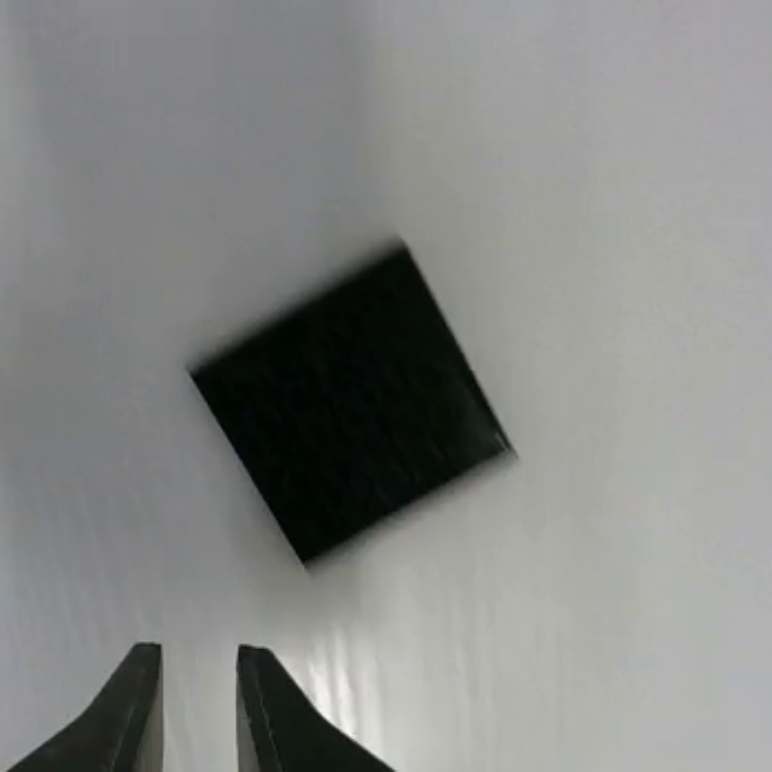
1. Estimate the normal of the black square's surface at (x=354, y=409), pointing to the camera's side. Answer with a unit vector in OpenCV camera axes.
[0.15, 0.07, -0.99]
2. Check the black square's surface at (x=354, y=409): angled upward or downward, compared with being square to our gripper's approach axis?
Up
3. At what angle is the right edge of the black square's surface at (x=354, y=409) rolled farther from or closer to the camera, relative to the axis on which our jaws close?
Closer by 3 deg
